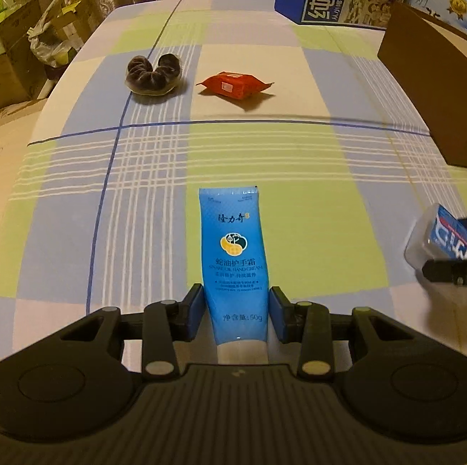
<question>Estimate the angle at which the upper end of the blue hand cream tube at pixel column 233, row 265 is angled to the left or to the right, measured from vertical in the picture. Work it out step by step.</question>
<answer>Ends: upper column 226, row 185; lower column 241, row 344
Result: 6° to the left.</answer>
